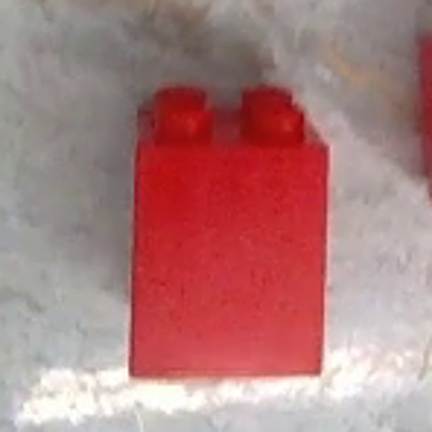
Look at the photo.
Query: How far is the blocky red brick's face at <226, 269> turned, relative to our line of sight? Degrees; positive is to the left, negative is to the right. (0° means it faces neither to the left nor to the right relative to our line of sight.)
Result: -4
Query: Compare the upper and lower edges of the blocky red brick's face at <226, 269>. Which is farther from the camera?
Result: Lower.
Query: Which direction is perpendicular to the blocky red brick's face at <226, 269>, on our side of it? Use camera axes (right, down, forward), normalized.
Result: (0.05, 0.28, -0.96)
